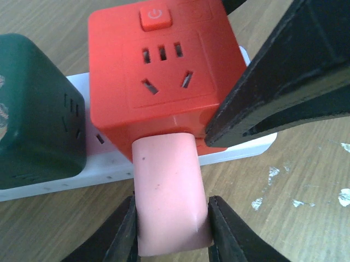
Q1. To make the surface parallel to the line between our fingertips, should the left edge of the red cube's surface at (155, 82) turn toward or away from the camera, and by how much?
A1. Turn it 4 degrees toward the camera.

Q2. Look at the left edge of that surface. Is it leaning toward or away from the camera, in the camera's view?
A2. Away.

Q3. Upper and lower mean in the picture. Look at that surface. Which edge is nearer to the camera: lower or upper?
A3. Lower.

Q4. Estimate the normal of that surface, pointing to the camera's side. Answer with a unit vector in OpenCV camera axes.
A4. x=-0.07, y=-0.37, z=-0.93

